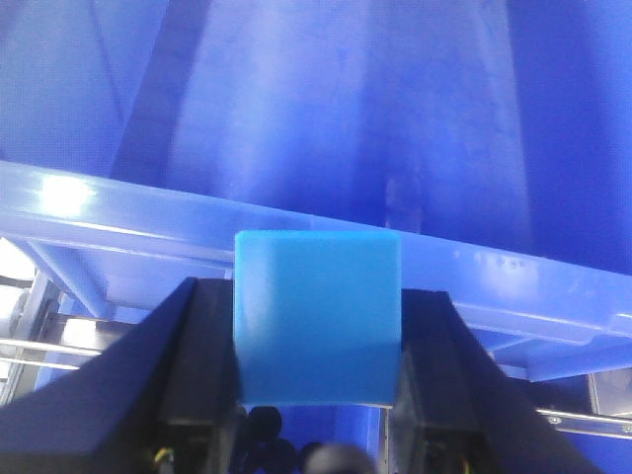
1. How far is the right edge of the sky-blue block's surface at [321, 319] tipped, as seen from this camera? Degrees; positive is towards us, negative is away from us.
-4
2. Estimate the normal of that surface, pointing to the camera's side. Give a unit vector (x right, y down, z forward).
[0.06, 0.04, -1.00]
